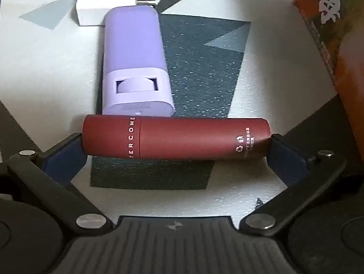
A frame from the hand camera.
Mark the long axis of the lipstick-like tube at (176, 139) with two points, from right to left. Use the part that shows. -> (270, 140) and (82, 134)
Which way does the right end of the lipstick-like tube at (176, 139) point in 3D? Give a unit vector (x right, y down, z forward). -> x=1.00, y=0.03, z=0.09
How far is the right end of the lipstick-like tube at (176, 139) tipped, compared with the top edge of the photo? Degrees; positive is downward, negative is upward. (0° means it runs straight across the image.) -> 2
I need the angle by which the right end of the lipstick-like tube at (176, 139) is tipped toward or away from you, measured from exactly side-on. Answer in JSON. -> {"direction": "away", "degrees": 4}
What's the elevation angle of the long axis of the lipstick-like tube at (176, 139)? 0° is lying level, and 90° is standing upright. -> 1°.
